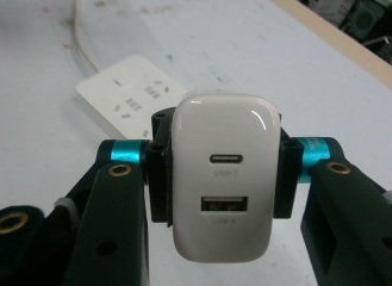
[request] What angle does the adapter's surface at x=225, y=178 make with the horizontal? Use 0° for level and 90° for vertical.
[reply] 45 degrees
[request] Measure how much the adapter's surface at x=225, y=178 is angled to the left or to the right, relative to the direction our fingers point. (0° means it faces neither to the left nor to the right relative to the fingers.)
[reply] 1 degree left
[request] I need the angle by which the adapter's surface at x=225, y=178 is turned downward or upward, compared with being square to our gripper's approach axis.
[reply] 8 degrees up
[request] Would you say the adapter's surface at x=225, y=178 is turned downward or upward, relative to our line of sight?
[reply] down
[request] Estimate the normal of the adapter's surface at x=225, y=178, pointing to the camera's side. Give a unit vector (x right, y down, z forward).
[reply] x=0.00, y=0.18, z=-0.98
